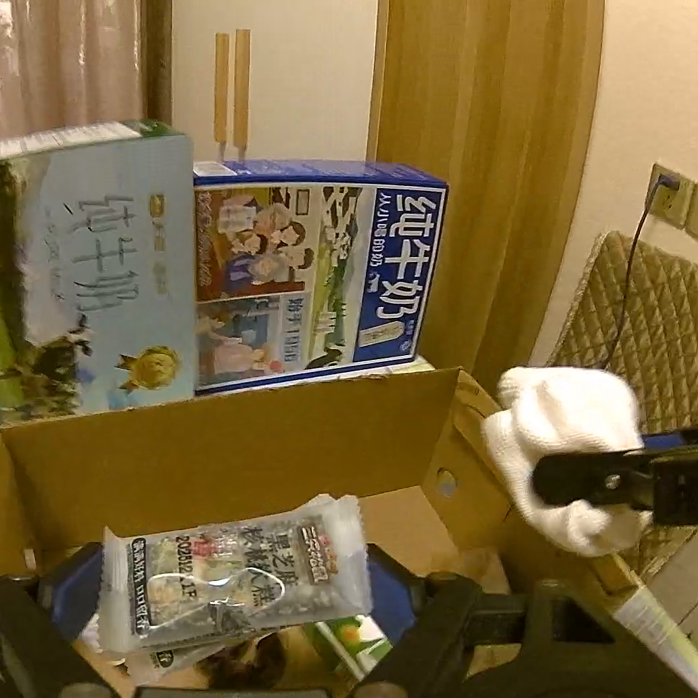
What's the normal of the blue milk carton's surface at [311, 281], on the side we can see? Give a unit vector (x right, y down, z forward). x=0.46, y=0.49, z=-0.74
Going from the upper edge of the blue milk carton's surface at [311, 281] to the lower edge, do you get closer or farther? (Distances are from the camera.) farther
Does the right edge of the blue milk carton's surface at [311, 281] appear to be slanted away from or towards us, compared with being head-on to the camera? away from us
